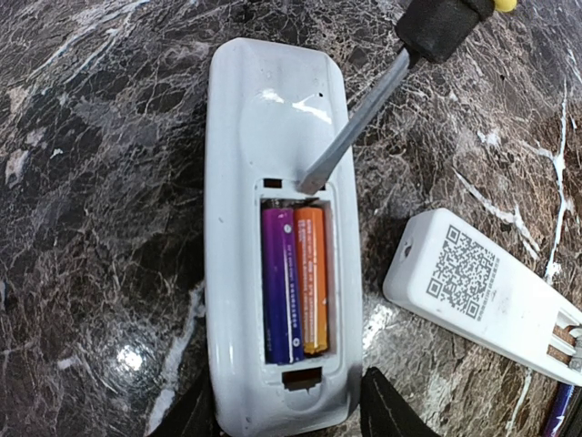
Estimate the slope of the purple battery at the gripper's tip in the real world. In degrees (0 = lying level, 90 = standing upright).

1 degree

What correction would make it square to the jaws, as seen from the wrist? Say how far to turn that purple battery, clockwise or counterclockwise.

Turn it clockwise by 2 degrees

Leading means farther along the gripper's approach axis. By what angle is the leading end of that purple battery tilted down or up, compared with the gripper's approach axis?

Up by 58 degrees

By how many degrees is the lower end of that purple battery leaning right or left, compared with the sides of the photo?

Right by 3 degrees

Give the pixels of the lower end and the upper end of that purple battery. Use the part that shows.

column 285, row 363 and column 277, row 208

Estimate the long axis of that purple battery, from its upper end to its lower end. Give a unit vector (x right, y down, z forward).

(0.05, 0.99, -0.15)

